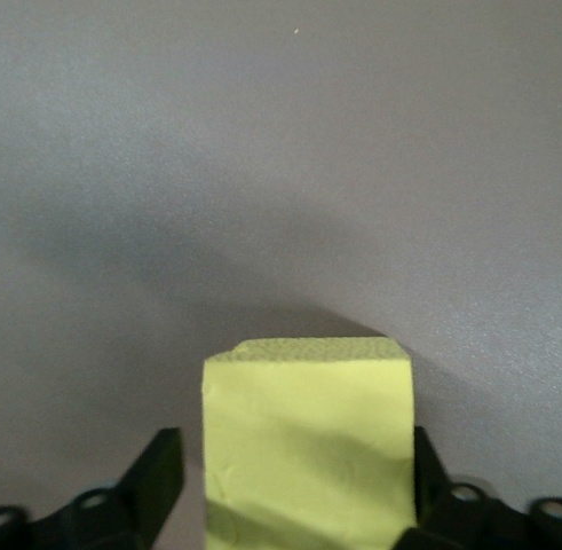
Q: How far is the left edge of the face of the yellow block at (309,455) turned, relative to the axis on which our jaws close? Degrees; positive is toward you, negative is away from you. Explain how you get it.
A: Normal (right, down, forward): x=-0.16, y=-0.03, z=-0.99
Line between the fingertips: x=1.00, y=-0.01, z=-0.08
Result: -4
